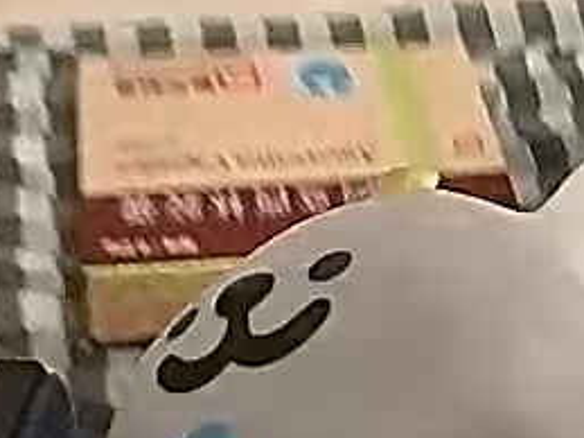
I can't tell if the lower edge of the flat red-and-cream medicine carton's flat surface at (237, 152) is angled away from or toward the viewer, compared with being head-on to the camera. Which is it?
Toward.
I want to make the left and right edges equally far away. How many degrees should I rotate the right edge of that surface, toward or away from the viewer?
Turn it 2 degrees toward the viewer.
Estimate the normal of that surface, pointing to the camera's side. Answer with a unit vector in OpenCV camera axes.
x=0.05, y=-0.67, z=-0.74
